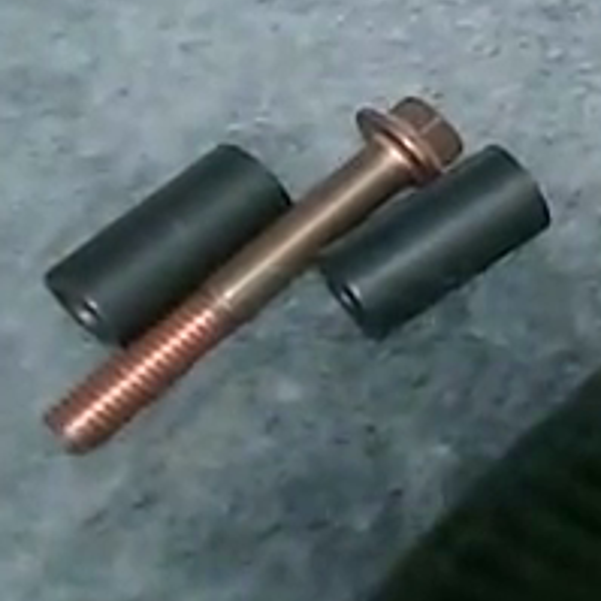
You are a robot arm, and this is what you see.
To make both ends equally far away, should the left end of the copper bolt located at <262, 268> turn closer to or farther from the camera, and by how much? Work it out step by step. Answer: Ends: left <62, 443>; right <440, 114>
Axis, right to left (right, down, forward): (-0.71, 0.70, -0.12)
Result: turn it 7° farther from the camera
